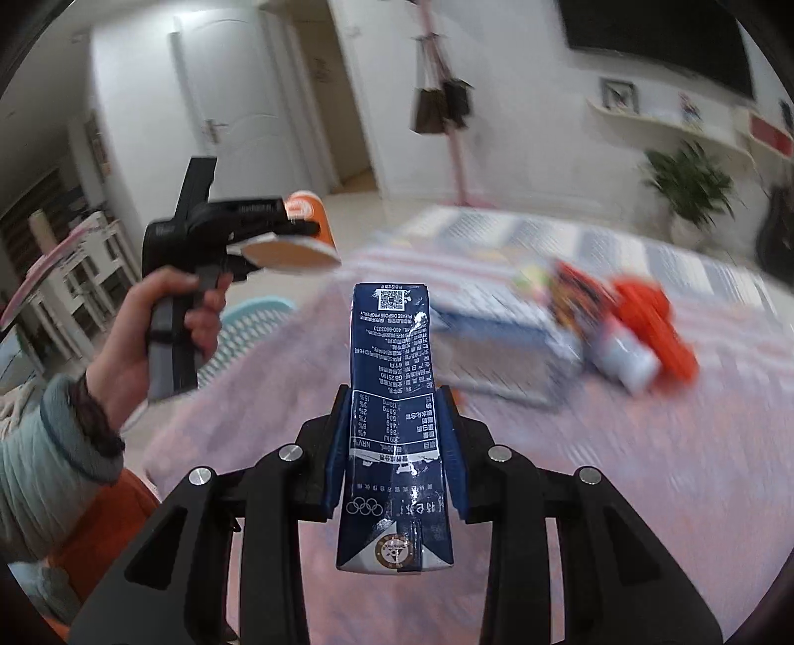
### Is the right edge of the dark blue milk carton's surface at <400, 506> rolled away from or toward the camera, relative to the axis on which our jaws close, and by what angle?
0°.

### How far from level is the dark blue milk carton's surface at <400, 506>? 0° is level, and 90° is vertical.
14°.

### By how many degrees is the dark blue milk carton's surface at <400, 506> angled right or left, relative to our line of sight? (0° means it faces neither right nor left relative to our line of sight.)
0°.

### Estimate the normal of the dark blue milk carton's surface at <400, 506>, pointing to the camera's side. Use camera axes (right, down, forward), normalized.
[0.00, -0.67, -0.74]

